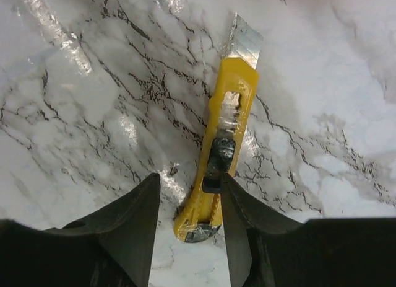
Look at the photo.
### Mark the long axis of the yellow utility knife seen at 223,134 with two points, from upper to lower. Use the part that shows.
255,18 and 192,243

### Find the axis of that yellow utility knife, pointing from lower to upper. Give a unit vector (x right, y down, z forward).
[0.23, -0.92, -0.32]

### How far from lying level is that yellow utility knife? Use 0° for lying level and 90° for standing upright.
3 deg

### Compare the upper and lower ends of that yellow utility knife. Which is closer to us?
the upper end

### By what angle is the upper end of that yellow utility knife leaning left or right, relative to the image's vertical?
right by 16 deg

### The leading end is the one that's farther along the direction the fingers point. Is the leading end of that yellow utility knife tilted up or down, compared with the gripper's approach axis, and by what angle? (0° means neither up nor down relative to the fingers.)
up by 60 deg

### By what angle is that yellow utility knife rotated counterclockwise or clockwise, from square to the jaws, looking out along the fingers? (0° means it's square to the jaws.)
clockwise by 16 deg

